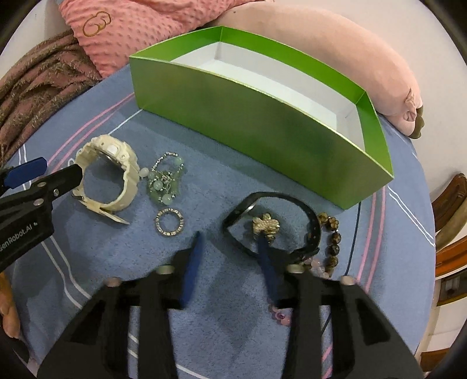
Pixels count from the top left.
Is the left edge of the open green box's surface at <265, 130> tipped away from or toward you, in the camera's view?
away from me
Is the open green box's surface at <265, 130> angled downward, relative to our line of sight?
yep
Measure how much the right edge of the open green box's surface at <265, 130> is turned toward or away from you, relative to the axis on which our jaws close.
25 degrees toward me
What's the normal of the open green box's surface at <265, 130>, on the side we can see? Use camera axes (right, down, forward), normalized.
(-0.42, 0.77, -0.48)
